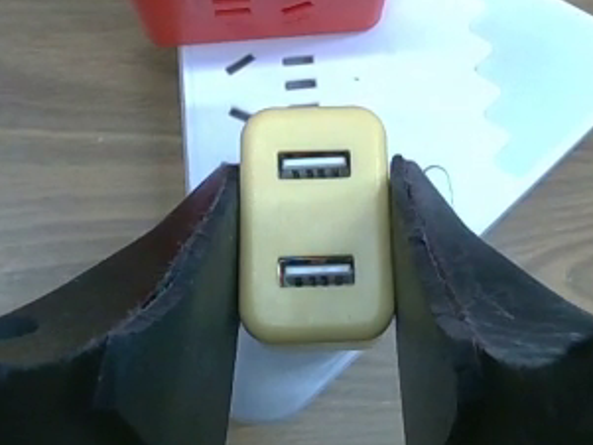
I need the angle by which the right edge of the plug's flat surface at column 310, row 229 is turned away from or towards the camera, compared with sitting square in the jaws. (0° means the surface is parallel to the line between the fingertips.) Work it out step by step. Normal (right, down, forward): (0.01, -0.18, -0.98)
Line between the fingertips: (1.00, -0.01, -0.07)
Result: 5° away
